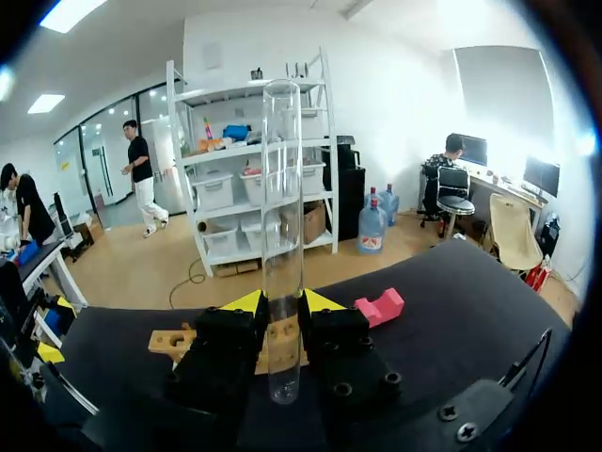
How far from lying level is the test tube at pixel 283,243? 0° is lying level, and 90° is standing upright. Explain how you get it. Ends: lower 287,403; upper 281,80
Axis, upper to lower (right, down, forward): [0.02, 1.00, -0.02]
Up: [-0.05, -0.90, -0.44]
Result: 63 deg
